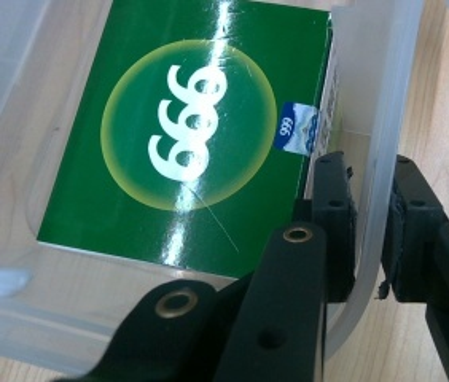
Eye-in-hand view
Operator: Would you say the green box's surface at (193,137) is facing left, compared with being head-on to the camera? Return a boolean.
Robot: true
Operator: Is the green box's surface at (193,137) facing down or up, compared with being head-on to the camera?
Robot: up
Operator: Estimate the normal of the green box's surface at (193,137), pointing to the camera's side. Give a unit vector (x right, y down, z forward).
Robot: [-0.31, -0.17, -0.93]
